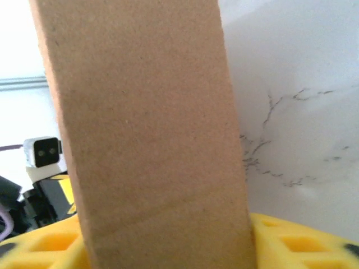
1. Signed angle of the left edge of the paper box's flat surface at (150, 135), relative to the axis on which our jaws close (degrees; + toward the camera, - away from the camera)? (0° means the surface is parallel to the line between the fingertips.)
20
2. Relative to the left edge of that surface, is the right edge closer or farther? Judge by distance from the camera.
Farther
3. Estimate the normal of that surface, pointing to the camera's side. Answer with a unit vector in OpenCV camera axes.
(0.33, 0.06, -0.94)
